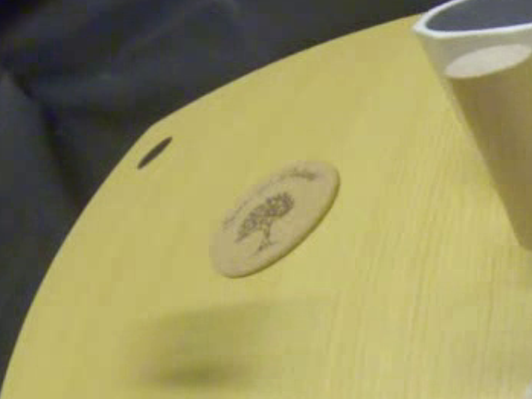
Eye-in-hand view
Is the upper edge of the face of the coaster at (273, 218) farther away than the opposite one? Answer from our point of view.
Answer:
Yes
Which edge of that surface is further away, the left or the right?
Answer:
The left edge
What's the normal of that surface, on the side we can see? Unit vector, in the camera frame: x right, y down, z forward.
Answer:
[-0.60, -0.64, -0.48]
